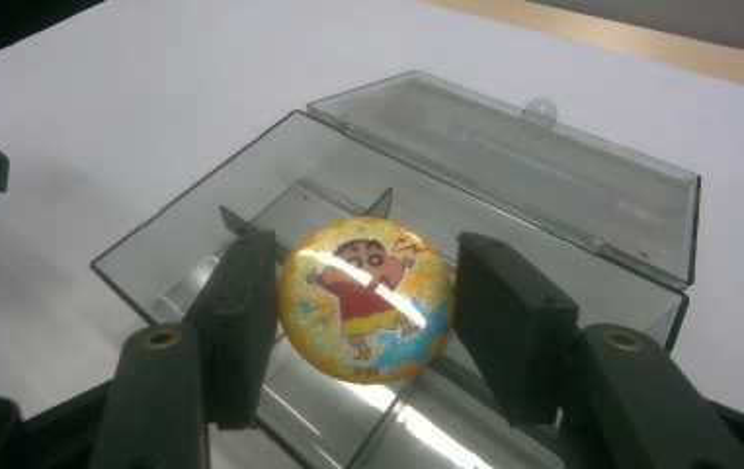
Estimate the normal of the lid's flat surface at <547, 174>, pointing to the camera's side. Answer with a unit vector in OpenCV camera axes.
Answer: (0.03, -0.61, -0.79)
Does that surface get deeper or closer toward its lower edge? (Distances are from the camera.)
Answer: Closer
